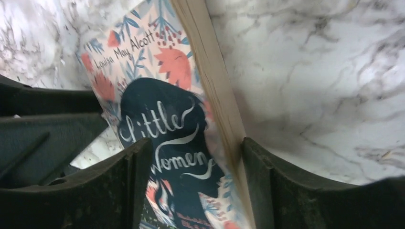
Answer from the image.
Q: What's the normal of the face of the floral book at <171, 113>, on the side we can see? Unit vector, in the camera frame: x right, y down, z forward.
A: [-0.51, 0.37, -0.78]
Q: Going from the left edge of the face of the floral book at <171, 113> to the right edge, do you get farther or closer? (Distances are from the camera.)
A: closer
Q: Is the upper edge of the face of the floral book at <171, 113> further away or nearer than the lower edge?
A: nearer
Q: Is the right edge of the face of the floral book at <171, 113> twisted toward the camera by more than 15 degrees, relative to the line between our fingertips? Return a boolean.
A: true
